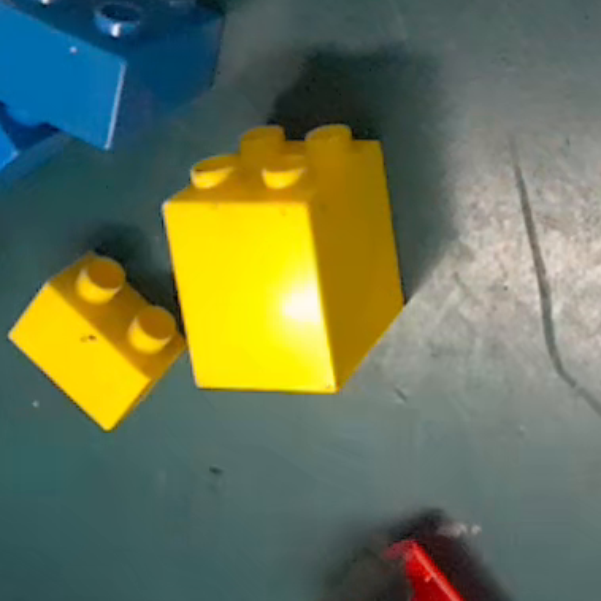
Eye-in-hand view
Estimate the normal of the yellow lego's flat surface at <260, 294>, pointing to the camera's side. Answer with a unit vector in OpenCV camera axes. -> (-0.44, 0.45, -0.78)
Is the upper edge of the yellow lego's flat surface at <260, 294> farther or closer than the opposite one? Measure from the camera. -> Closer
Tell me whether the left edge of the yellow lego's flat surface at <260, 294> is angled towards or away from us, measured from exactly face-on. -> Away from us
